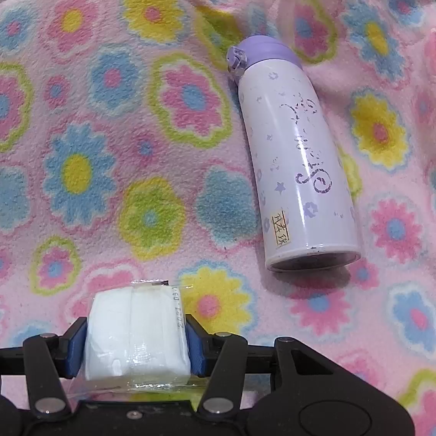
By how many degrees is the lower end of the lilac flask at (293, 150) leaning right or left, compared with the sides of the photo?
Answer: right by 15 degrees
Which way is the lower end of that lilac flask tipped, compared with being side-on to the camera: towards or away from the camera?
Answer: towards the camera
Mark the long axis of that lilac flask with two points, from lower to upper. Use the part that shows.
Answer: (315, 270) and (251, 36)
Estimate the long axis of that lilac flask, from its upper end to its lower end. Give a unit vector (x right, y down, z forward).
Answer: (0.06, 0.93, -0.35)
